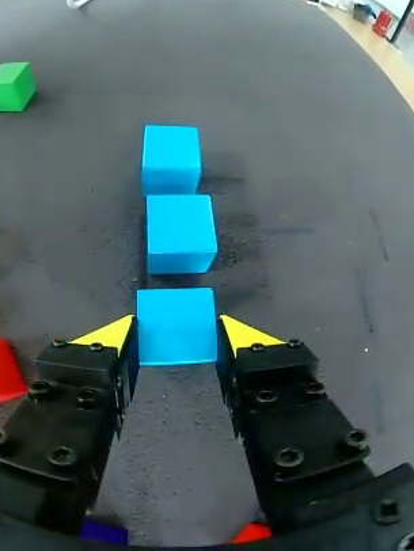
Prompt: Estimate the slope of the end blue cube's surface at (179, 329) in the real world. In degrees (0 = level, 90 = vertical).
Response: 2°

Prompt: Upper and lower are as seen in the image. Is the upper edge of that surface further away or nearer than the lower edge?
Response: Further away

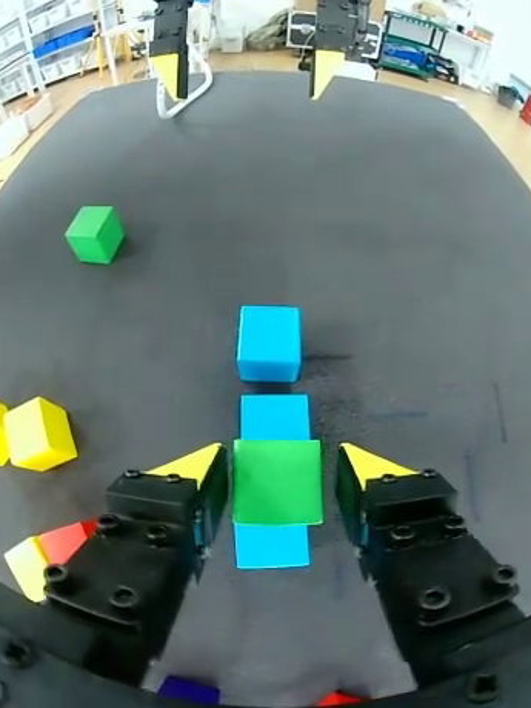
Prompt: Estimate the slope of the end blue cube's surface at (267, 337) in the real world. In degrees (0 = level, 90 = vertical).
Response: 5°

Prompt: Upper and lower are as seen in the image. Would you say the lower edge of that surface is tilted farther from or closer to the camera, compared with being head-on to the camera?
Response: Closer

